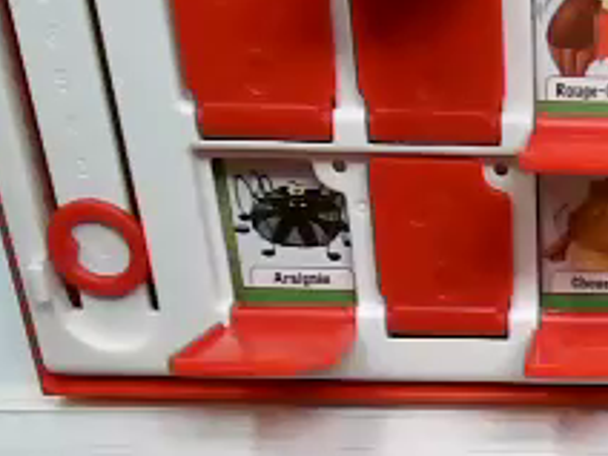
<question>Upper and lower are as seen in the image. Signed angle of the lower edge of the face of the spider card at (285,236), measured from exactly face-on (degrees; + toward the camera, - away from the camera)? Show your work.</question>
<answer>Normal (right, down, forward): x=-0.30, y=0.31, z=-0.90
Result: -20</answer>
